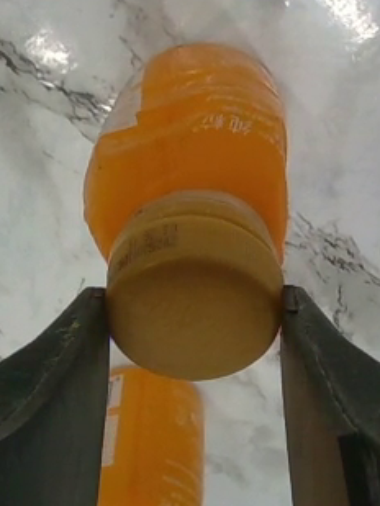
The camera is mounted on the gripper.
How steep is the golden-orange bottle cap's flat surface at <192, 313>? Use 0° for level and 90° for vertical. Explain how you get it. Normal (right, down, forward): [-0.03, 0.47, -0.88]
Up: [-0.01, 0.58, -0.81]
Result: 8°
